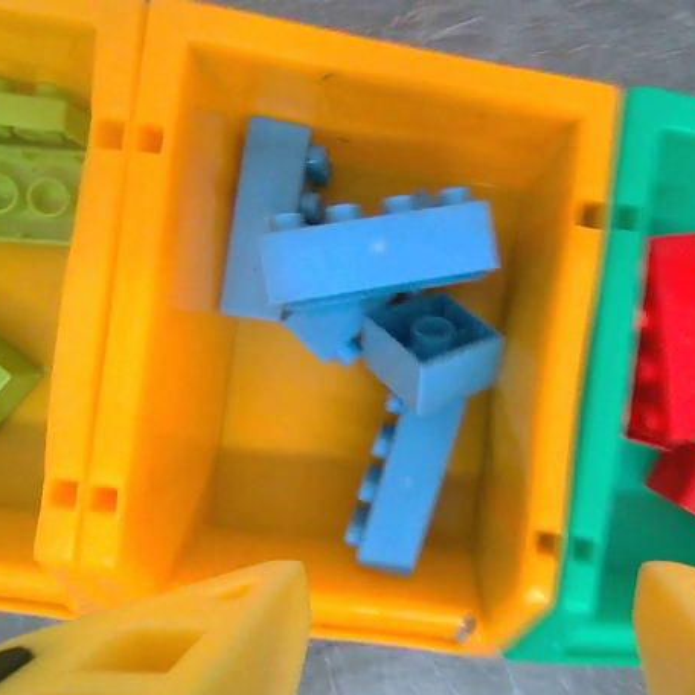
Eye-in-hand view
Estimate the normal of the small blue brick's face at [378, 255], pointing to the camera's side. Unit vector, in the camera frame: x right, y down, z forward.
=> x=-0.08, y=0.03, z=-1.00
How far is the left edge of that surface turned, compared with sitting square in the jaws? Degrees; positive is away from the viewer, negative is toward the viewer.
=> -8
